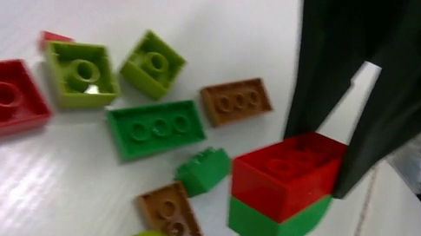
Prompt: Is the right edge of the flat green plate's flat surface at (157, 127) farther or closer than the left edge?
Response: farther

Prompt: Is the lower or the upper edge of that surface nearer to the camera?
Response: lower

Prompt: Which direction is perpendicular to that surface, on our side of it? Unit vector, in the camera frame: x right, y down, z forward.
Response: x=0.47, y=-0.33, z=-0.82

